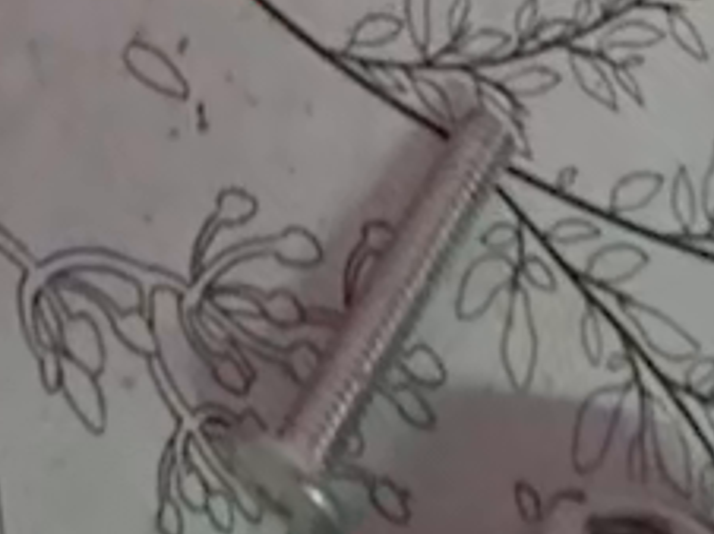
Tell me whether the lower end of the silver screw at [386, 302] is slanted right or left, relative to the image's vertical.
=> Left
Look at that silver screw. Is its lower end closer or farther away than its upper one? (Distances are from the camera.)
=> Closer
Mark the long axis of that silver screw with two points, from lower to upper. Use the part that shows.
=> [274, 519] and [492, 99]
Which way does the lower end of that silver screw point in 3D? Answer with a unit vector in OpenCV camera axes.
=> (-0.50, 0.79, -0.34)
